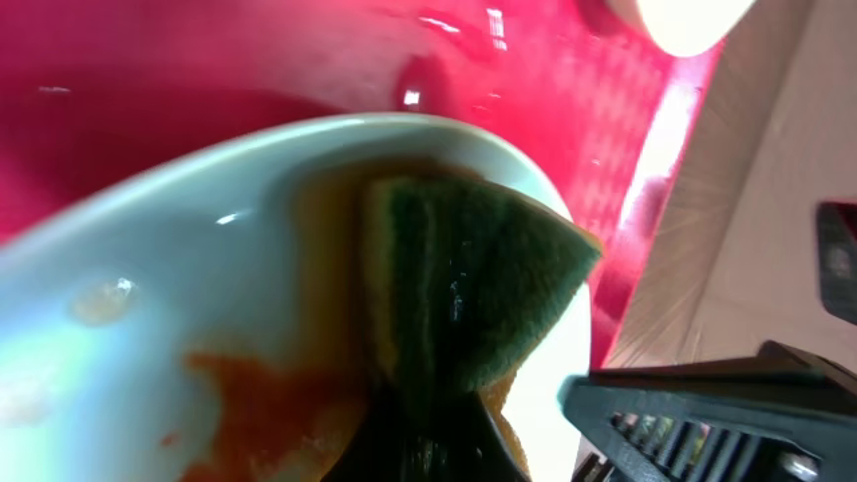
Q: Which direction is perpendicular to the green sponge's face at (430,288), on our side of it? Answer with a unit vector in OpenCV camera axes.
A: [0.27, -0.05, -0.96]
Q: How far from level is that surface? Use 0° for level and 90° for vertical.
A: 40 degrees
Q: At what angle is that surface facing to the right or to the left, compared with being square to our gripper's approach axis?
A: 18 degrees right
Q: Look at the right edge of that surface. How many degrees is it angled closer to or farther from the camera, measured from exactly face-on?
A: 16 degrees farther
